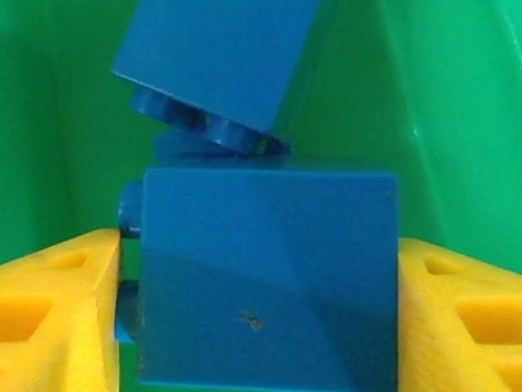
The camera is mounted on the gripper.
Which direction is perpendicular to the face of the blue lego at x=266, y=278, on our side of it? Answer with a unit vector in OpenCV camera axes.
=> [-0.06, 0.10, -0.99]
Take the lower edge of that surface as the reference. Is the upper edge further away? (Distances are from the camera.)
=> Nope.
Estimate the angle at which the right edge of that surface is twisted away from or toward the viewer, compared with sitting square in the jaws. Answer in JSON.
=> {"direction": "toward", "degrees": 4}
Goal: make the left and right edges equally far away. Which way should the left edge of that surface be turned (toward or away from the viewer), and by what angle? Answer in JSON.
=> {"turn": "toward", "degrees": 3}
